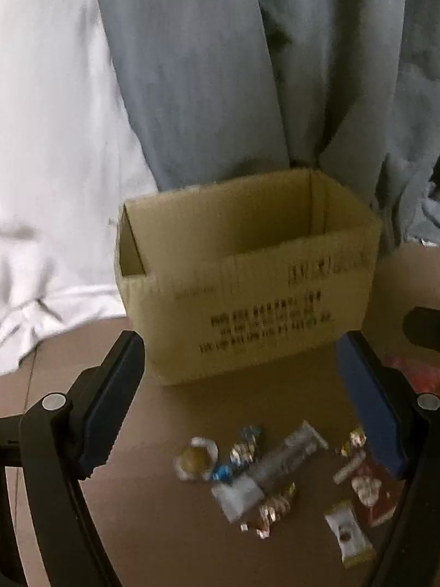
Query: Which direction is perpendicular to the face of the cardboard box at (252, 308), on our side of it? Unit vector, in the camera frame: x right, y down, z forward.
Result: (0.21, 0.65, -0.73)
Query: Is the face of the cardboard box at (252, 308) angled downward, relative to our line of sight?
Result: yes
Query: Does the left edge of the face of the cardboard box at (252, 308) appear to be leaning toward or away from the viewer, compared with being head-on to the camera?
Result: toward
